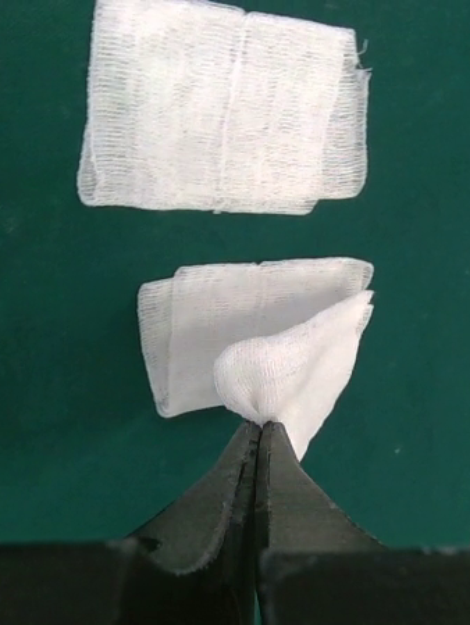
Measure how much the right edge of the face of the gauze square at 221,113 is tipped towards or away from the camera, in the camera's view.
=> Away from the camera by 16 deg.
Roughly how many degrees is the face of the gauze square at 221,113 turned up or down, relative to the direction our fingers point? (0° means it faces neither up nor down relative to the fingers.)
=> Up by 19 deg.
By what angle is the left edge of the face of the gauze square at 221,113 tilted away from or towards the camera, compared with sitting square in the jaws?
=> Towards the camera by 23 deg.
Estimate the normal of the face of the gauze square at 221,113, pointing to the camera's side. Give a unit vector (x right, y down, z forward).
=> x=0.30, y=0.41, z=-0.86
